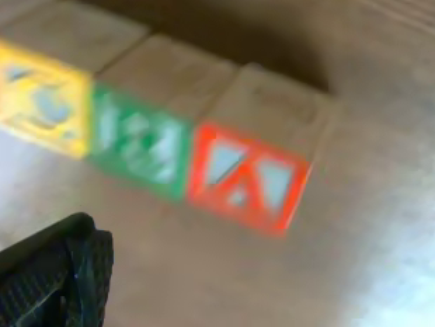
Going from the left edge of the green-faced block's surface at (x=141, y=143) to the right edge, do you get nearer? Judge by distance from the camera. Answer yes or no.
Yes

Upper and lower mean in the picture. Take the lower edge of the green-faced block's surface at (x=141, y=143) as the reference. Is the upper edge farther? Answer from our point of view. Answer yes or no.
No

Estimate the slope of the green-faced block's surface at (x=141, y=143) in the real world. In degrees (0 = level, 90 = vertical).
2 degrees

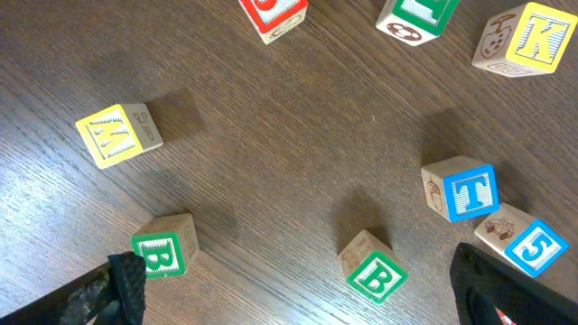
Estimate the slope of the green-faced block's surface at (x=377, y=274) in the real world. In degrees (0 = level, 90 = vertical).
1 degree

